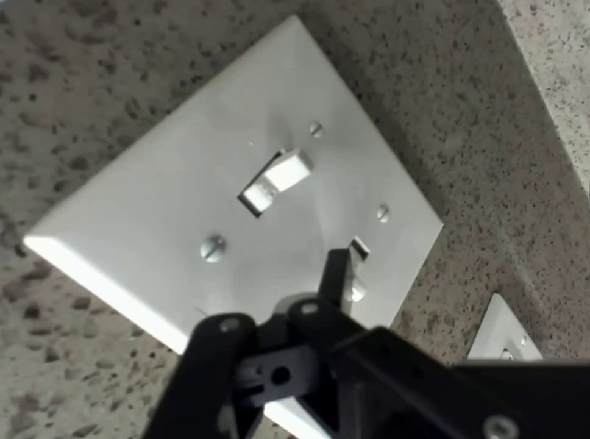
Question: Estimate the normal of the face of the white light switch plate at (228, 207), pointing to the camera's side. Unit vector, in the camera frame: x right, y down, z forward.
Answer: (0.56, -0.09, -0.83)

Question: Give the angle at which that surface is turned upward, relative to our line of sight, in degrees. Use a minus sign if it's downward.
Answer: 7

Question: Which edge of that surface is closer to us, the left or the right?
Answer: Left

